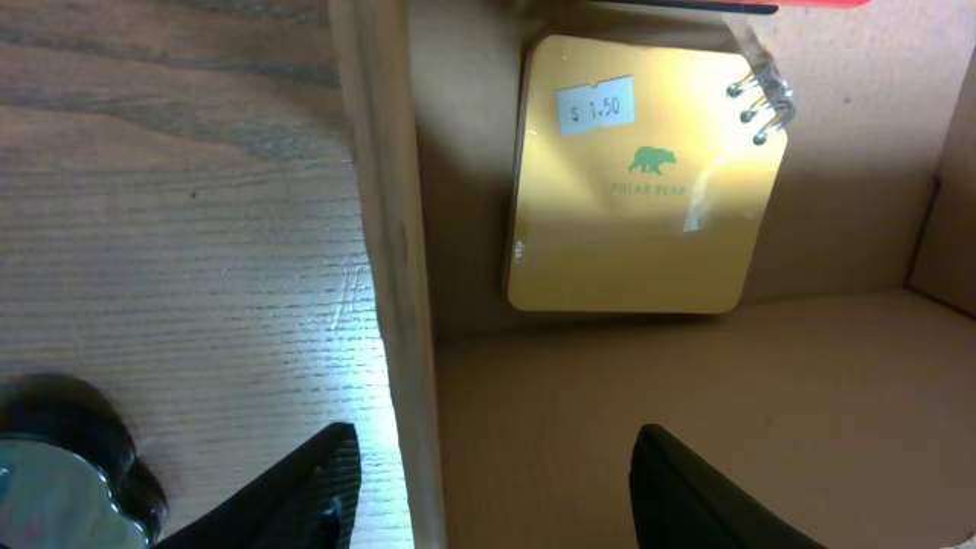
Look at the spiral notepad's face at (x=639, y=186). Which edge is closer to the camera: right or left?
the left edge
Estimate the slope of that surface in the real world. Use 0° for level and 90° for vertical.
3 deg
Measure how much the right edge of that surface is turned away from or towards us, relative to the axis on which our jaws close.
away from us by 7 deg
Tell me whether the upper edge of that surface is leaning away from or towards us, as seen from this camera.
towards us
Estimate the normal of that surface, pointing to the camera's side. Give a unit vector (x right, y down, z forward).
x=0.11, y=0.43, z=-0.90
